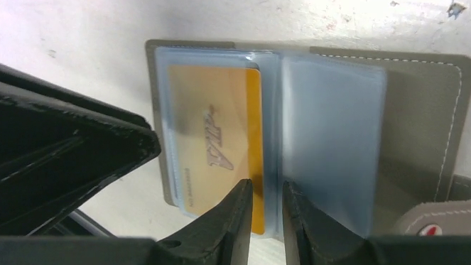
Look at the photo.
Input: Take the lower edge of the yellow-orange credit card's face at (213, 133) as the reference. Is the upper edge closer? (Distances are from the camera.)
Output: yep
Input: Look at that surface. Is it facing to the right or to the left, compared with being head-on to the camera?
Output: to the left
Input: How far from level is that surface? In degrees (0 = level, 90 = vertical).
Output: 1 degree
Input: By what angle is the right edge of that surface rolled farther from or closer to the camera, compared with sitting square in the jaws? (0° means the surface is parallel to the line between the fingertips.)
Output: 28 degrees closer to the camera
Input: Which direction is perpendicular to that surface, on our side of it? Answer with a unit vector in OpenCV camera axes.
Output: (-0.56, 0.28, -0.78)
